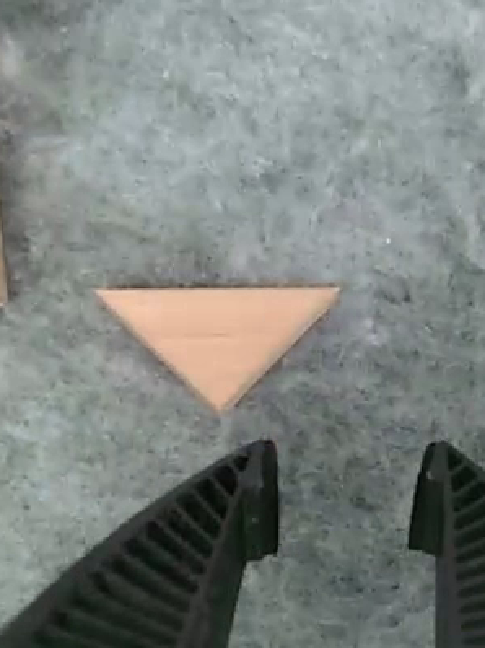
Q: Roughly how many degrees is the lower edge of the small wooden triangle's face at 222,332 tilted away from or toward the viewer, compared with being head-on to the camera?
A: 12 degrees toward
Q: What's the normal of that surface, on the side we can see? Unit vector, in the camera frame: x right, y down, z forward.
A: x=0.02, y=-0.22, z=-0.98
